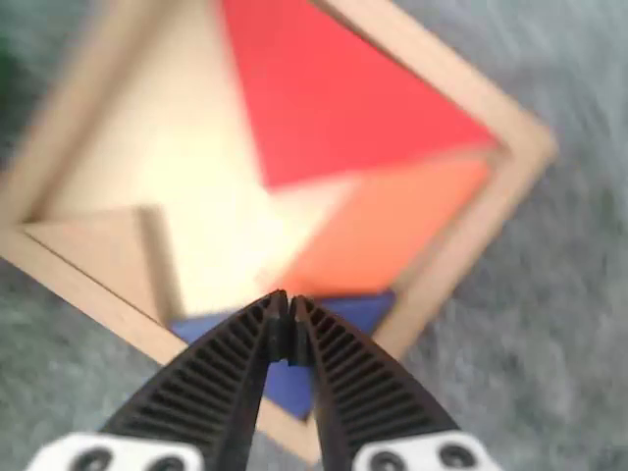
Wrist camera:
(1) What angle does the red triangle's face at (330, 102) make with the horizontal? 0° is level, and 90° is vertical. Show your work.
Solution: Normal (right, down, forward): x=-0.04, y=0.14, z=-0.99
Up: x=0.01, y=0.13, z=-0.99
Result: 3 degrees
